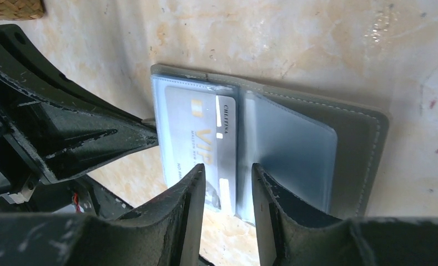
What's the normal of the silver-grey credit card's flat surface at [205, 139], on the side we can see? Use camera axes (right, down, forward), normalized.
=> x=-0.56, y=0.33, z=-0.76
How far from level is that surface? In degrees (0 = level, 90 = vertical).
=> 7 deg.
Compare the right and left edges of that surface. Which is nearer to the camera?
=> The right edge.
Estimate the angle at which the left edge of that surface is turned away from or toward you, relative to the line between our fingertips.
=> Away from me by 31 deg.
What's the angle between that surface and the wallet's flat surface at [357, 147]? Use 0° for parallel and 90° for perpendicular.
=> 4 deg.
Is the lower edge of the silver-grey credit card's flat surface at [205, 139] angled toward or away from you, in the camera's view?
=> Away from me.
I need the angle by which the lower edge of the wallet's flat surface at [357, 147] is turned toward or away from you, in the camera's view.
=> Away from me by 22 deg.
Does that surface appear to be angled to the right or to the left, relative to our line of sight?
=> To the left.
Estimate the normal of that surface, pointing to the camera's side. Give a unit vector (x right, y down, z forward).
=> x=-0.62, y=0.33, z=-0.72
